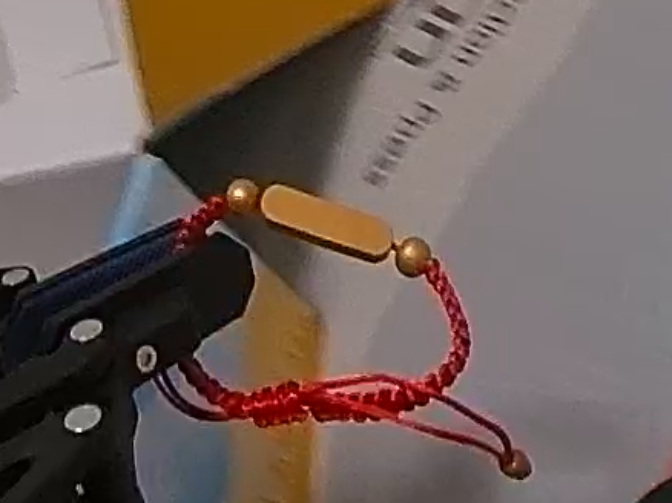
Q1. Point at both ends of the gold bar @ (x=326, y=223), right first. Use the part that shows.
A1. (x=393, y=248) and (x=260, y=197)

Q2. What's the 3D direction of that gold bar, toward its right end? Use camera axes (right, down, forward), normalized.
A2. x=0.92, y=0.30, z=-0.26

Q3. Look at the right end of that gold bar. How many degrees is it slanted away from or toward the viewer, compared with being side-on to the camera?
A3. 16 degrees toward

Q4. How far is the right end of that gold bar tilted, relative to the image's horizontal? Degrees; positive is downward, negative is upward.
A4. 21

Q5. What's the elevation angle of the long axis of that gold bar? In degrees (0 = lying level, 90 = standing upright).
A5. 28 degrees

